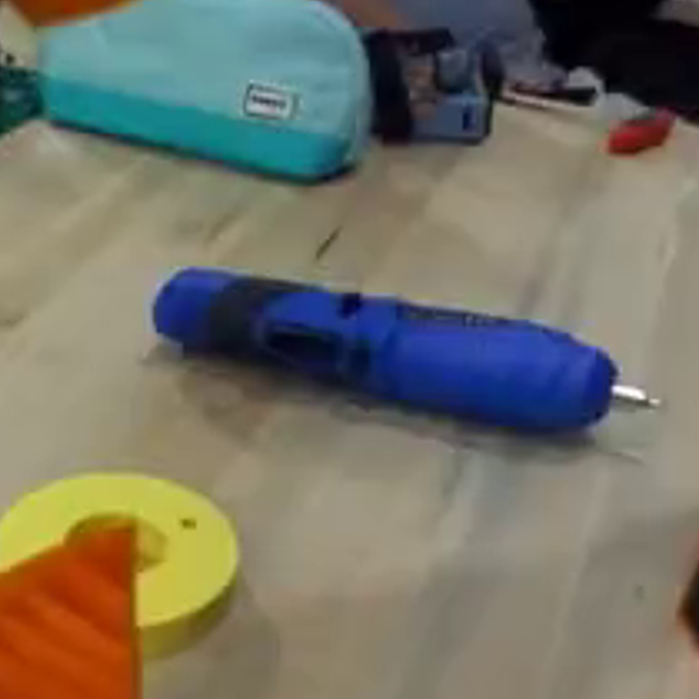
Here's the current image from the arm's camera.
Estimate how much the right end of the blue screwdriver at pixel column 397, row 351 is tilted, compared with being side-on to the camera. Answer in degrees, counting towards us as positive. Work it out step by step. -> Ends: right column 657, row 408; left column 156, row 299
Axis, left to right (right, down, forward): [0.95, 0.22, -0.20]
Result: 10
